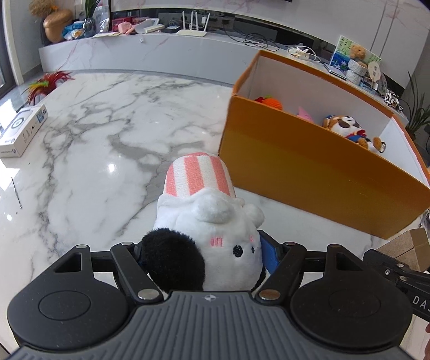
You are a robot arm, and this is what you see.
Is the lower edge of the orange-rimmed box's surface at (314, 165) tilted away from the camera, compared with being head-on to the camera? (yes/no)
Yes.
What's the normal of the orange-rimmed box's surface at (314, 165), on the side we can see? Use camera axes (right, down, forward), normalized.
[-0.31, 0.71, -0.63]
